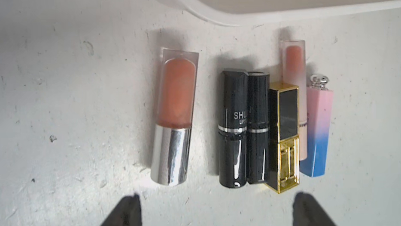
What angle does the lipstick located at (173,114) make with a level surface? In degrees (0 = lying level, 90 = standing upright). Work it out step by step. Ends: upper (179,50); lower (167,185)
Axis, lower to upper (right, down, forward): x=0.10, y=-0.98, z=-0.15
Up: x=0.51, y=0.24, z=-0.82
Result: 4 deg
